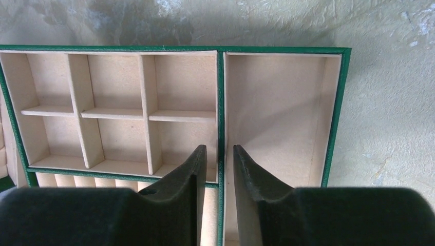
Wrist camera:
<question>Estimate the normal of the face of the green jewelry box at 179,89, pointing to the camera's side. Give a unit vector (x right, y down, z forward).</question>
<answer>(-0.12, 0.26, -0.96)</answer>
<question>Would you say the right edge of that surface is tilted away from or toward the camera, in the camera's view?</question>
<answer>Toward the camera</answer>
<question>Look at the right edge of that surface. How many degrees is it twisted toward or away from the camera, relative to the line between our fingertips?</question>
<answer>6 deg toward the camera</answer>
